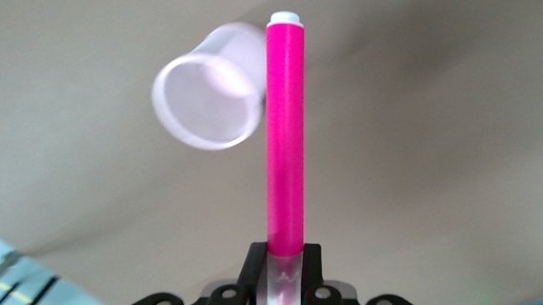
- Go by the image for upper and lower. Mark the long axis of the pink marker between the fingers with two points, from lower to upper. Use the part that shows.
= column 286, row 256 and column 284, row 11
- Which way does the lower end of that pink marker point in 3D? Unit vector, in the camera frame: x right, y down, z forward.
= (0.02, 0.98, 0.20)
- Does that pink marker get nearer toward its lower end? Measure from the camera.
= no
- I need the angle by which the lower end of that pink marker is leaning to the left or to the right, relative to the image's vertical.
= to the right by 1°
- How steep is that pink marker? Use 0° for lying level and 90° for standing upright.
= 26°
